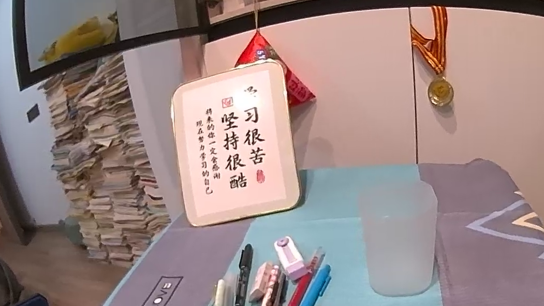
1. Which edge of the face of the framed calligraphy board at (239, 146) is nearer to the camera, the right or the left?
right
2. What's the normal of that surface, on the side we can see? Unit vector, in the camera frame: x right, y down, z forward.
[-0.16, -0.11, -0.98]
